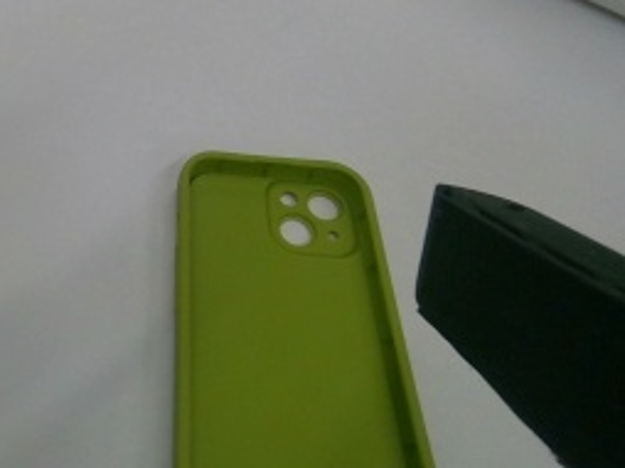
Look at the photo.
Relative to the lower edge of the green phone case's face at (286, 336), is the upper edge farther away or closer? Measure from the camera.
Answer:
farther away
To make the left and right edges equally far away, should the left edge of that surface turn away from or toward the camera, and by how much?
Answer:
turn it away from the camera by 19°
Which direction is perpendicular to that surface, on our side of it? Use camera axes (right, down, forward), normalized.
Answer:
(0.33, -0.49, -0.81)
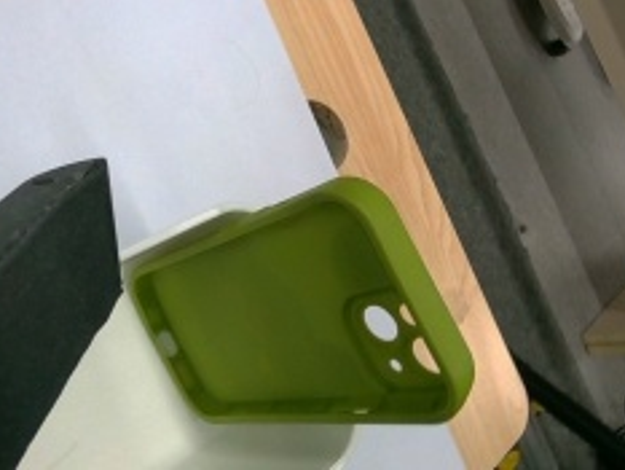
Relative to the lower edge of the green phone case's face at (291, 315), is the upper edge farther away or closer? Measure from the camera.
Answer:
closer
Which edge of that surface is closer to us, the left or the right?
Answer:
right
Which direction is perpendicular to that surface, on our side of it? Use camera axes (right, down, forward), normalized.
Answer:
(-0.60, 0.47, -0.65)
